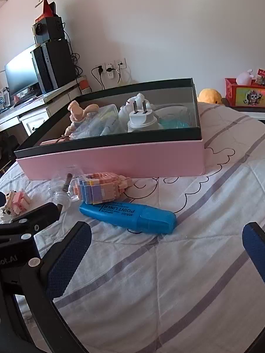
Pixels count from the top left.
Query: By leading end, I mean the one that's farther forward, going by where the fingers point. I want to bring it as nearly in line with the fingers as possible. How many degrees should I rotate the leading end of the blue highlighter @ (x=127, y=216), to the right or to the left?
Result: Turn it 71° right
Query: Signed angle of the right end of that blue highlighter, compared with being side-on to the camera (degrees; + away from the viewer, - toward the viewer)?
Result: -32
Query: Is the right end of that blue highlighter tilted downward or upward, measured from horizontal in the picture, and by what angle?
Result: 9° down
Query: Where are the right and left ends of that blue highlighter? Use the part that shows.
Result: (x=176, y=223) and (x=79, y=206)
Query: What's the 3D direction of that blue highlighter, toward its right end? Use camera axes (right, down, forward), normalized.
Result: (0.87, 0.04, -0.49)
